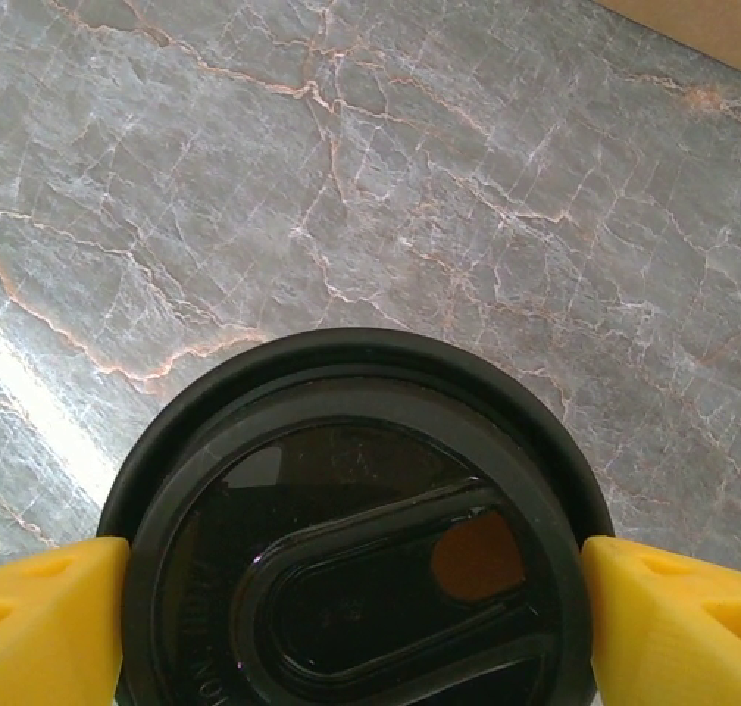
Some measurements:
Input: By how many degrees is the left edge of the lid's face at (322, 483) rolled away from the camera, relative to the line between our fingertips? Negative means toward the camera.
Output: -2
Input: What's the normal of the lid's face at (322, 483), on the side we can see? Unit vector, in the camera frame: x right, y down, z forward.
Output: x=0.07, y=-0.03, z=-1.00
